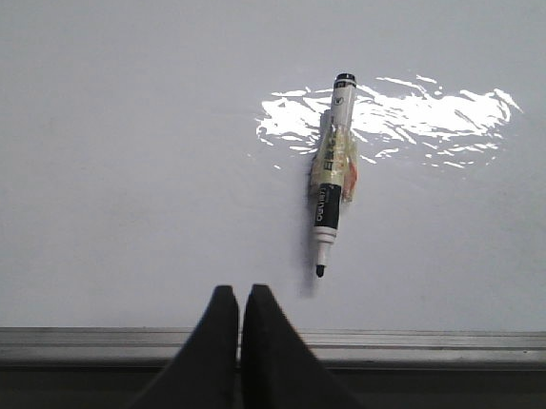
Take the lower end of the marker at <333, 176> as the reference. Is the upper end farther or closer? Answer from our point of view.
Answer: Farther.
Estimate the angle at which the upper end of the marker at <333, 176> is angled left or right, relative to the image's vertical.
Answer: 7 deg right.
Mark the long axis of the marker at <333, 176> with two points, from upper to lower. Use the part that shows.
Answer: <346, 73> and <320, 277>
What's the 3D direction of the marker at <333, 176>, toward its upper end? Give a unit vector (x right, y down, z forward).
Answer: [0.16, -0.95, 0.26]
